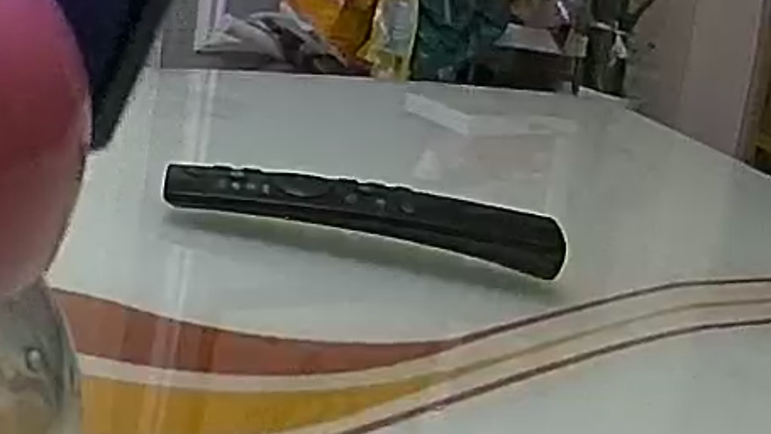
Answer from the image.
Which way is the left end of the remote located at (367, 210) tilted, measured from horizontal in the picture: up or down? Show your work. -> Ends: left (164, 176); right (566, 249)
Result: up
